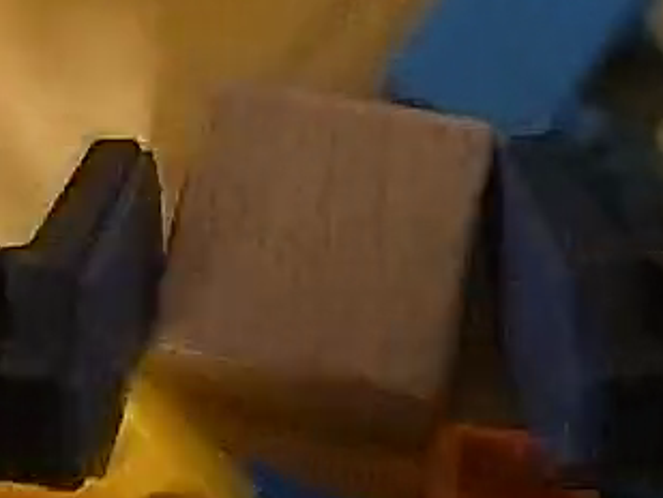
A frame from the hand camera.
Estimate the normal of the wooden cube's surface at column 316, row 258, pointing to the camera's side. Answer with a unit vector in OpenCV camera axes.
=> (-0.06, -0.29, -0.96)
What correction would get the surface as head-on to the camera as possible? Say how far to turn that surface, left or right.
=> Turn it 4 deg right.
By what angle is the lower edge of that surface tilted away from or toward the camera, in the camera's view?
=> 16 deg toward the camera.
